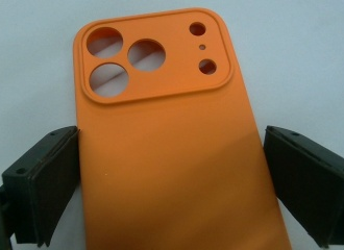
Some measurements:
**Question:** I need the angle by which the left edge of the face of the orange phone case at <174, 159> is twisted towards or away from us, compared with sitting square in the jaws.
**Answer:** away by 2 degrees

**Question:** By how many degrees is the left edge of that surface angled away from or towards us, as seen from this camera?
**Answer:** towards by 5 degrees

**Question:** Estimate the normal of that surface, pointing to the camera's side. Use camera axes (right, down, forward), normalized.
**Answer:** (0.08, -0.13, -0.99)

